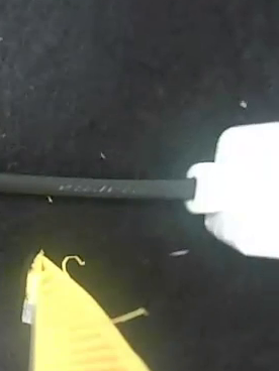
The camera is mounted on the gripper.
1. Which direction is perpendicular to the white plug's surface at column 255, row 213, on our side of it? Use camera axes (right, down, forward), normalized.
[-0.61, -0.07, -0.79]
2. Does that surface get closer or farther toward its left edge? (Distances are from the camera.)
Farther
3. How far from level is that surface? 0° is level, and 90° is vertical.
62 degrees
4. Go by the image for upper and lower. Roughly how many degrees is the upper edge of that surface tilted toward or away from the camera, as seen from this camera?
Away by 2 degrees
